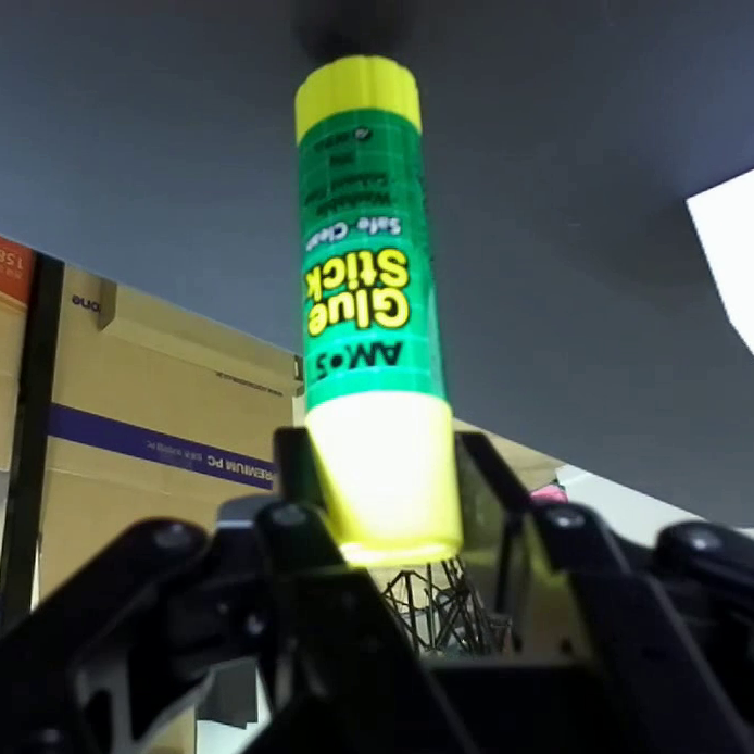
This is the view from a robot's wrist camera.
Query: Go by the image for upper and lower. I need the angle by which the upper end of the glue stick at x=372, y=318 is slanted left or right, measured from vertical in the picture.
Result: 6 degrees left
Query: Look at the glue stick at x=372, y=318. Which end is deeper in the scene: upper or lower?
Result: upper
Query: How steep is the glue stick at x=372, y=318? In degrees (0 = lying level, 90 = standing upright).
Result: 83 degrees
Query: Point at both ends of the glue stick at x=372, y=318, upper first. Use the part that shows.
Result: x=347, y=57 and x=396, y=567
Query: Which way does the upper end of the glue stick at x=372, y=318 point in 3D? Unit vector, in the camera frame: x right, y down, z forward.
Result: [-0.09, -0.93, 0.36]
